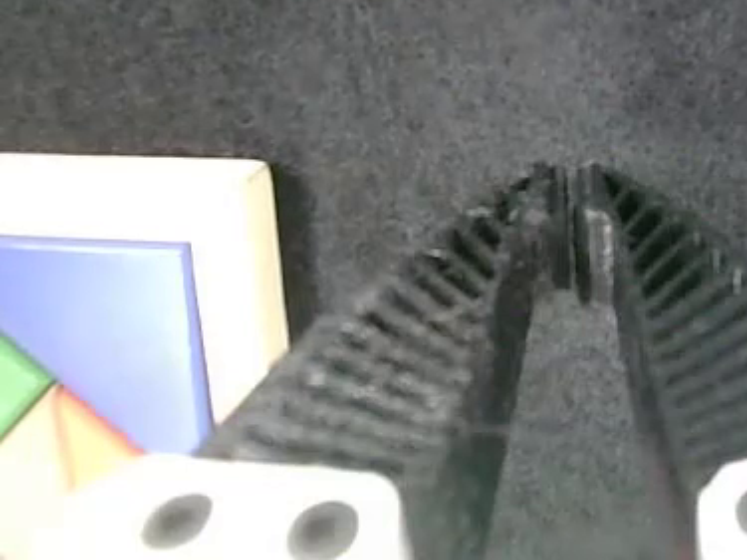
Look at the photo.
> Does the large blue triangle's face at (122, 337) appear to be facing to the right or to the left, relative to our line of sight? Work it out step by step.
Normal (right, down, forward): (-0.28, 0.44, -0.85)
Result: to the left
